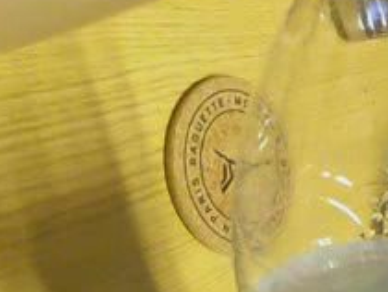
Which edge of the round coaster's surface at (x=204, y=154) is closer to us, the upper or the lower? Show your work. Normal (right, down, forward): [0.69, -0.19, -0.70]
Result: The lower edge
